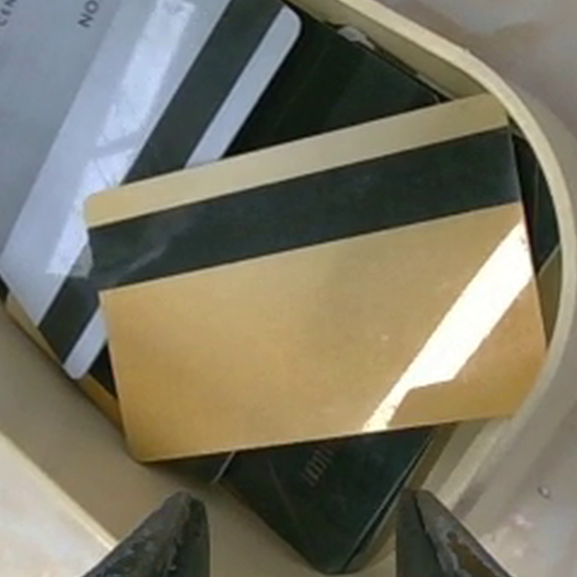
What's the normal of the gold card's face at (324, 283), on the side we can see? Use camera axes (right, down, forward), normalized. x=-0.42, y=0.03, z=-0.91
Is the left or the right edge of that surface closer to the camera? The right edge
